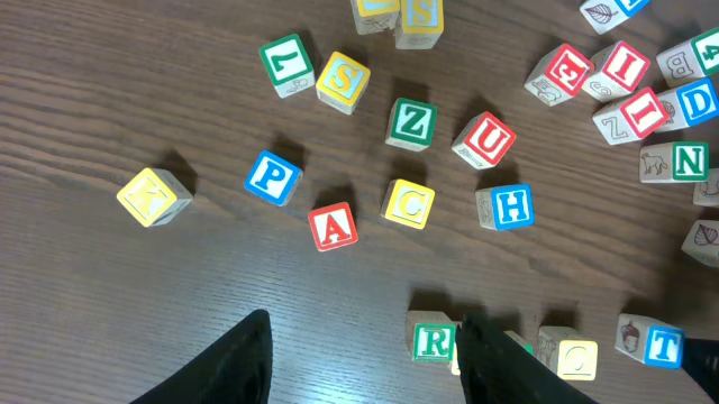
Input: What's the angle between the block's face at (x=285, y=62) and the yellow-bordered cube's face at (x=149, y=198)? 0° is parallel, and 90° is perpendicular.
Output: 2°
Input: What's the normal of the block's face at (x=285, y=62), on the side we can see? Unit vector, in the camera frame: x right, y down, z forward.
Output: (0.05, 0.02, -1.00)
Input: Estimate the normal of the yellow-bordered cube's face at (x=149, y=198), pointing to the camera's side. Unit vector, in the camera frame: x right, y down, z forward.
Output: (0.08, 0.01, -1.00)
